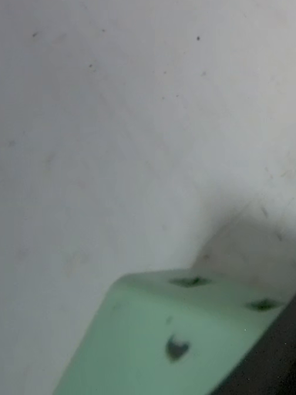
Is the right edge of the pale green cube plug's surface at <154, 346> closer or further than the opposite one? closer
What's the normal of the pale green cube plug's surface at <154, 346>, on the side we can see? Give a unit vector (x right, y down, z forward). (-0.63, -0.18, -0.75)
